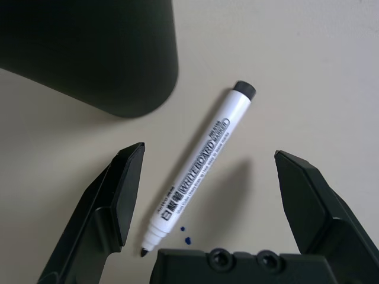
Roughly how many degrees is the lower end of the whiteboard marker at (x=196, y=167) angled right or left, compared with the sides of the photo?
32° left.
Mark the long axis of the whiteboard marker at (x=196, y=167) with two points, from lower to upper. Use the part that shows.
(x=141, y=255) and (x=248, y=83)
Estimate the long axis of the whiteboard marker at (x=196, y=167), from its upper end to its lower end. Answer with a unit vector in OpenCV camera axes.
x=-0.53, y=0.85, z=-0.06
